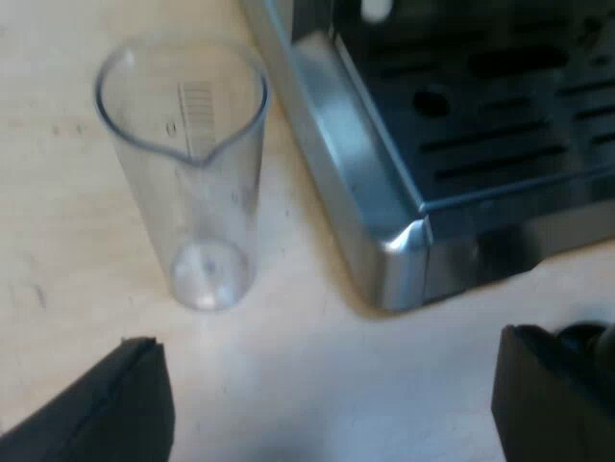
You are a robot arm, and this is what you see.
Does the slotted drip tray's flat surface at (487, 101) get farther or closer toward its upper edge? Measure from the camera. farther
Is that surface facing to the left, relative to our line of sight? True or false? false
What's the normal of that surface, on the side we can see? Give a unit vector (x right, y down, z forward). [0.09, -0.55, -0.83]
